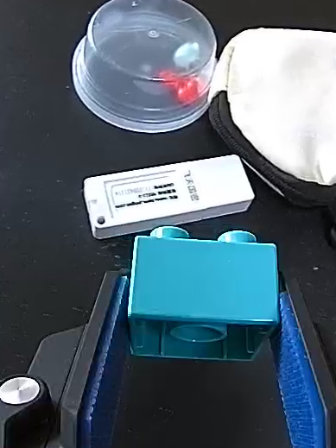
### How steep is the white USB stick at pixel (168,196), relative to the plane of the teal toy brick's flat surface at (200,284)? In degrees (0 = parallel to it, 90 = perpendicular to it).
4 degrees

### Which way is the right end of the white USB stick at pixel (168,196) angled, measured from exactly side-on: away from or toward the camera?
away from the camera

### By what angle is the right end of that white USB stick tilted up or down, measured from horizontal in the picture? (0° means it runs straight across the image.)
up by 10 degrees

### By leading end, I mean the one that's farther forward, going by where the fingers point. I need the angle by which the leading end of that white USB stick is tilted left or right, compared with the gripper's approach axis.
right by 71 degrees

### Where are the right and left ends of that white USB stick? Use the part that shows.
(250,182) and (86,210)

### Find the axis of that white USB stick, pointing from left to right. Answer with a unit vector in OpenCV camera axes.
(0.96, -0.18, 0.23)

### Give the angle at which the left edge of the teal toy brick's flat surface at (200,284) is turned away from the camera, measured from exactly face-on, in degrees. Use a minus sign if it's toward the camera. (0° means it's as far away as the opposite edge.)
-7

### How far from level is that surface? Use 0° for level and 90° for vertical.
5 degrees

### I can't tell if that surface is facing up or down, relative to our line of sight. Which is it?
up

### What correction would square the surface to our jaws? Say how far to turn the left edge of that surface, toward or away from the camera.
turn it away from the camera by 6 degrees

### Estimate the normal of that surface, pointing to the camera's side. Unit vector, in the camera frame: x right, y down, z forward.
(0.07, -0.40, -0.91)

